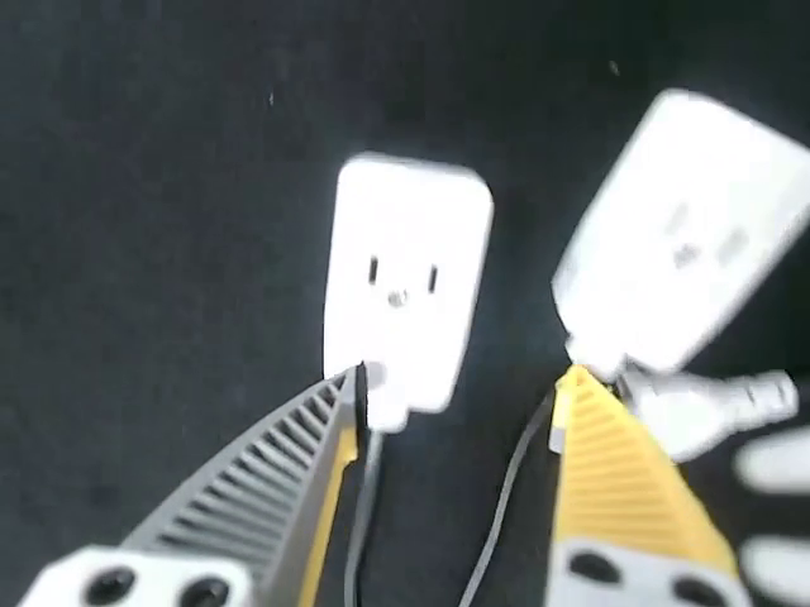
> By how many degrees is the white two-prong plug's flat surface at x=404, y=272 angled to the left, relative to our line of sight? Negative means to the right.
-1
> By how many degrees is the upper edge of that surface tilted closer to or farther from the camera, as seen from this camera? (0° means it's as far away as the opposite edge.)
20° closer to the camera
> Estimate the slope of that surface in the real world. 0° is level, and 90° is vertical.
2°
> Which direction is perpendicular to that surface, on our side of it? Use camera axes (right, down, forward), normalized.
[0.01, 0.39, -0.92]
